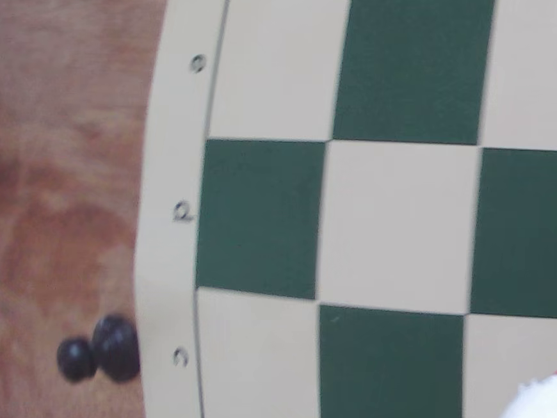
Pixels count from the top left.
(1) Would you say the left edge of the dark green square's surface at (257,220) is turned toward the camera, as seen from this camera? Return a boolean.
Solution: false
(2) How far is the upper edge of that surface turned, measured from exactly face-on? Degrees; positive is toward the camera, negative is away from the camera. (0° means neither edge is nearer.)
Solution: 1
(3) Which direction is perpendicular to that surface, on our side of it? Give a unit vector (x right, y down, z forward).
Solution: [-0.41, 0.00, -0.91]
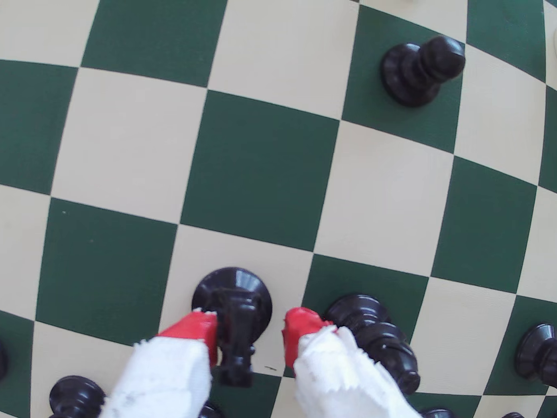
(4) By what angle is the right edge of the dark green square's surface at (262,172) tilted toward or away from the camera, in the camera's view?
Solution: away by 6°
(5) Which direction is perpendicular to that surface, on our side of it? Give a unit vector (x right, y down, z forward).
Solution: [0.13, 0.06, -0.99]
